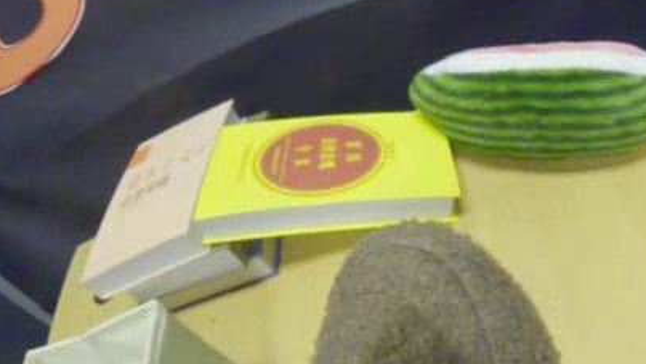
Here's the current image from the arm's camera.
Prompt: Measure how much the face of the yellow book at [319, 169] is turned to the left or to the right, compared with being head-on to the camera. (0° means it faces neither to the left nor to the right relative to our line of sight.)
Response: 6 deg left

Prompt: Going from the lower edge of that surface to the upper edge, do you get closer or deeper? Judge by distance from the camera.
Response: deeper

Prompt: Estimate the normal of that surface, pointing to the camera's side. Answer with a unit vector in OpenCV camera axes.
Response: [-0.06, -0.77, -0.63]

